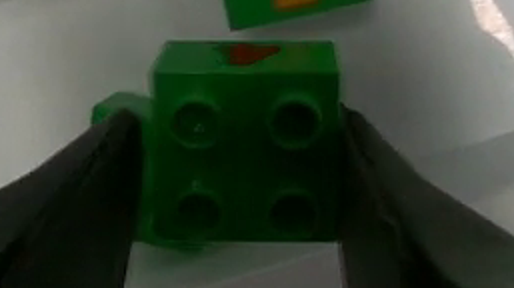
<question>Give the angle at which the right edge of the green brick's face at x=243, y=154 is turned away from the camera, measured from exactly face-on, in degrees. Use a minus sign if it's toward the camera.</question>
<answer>-5</answer>
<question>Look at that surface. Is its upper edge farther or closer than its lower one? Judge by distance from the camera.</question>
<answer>Closer.</answer>
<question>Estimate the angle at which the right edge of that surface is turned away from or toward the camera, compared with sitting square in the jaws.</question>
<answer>3° toward.</answer>
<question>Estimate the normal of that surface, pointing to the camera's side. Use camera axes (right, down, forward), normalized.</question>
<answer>(-0.06, 0.30, -0.95)</answer>
